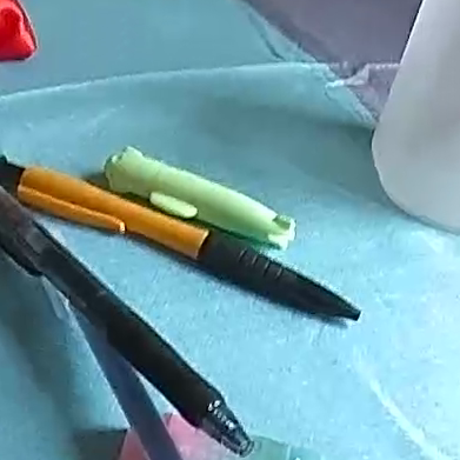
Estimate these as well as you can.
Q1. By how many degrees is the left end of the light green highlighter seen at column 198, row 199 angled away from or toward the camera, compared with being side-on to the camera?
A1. 12° away from the camera.

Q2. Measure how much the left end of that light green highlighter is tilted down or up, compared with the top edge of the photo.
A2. 22° up.

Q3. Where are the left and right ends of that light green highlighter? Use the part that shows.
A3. column 104, row 164 and column 291, row 238

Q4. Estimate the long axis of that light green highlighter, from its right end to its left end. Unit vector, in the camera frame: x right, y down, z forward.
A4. [-0.91, -0.38, 0.15]

